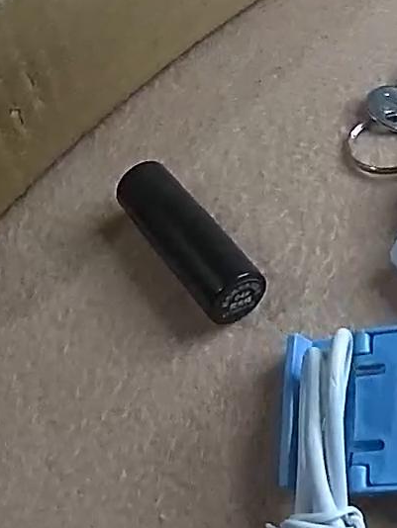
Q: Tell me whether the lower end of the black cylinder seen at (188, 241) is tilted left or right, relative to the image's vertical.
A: Right
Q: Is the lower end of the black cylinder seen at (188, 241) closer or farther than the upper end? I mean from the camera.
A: Closer
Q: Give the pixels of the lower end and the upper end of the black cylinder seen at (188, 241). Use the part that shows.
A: (247, 314) and (130, 169)
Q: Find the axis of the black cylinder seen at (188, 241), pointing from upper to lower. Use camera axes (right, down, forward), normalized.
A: x=0.52, y=0.65, z=-0.56
